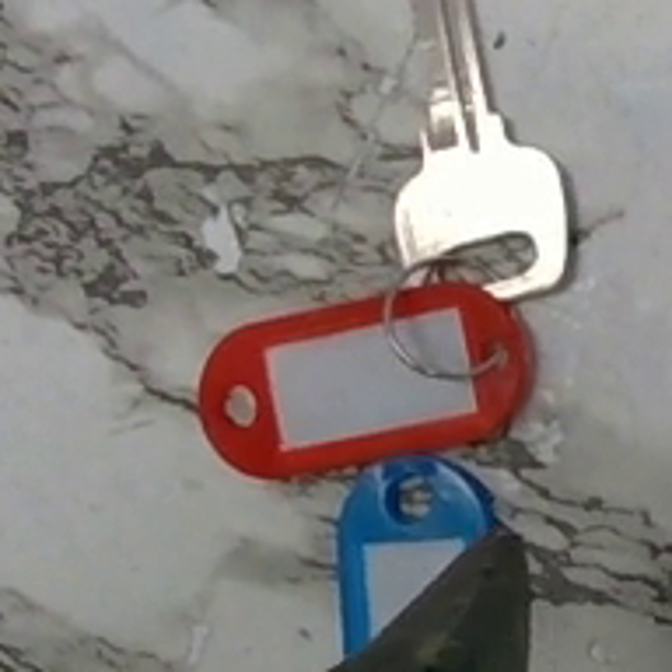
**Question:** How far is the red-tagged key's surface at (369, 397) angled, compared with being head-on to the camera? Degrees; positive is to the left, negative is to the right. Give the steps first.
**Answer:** Normal (right, down, forward): [-0.47, -0.05, -0.88]
Result: 27

